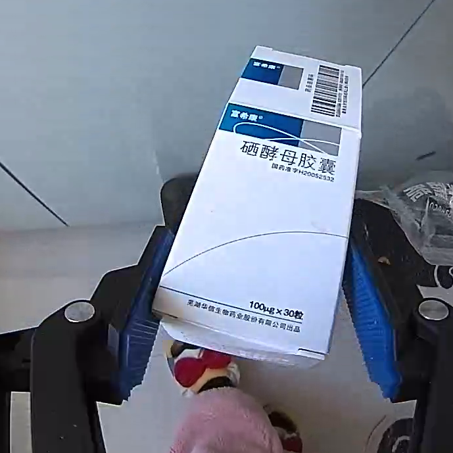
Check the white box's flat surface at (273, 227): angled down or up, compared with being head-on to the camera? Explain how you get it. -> Normal (right, down, forward): x=0.03, y=-0.45, z=-0.89
Result: up
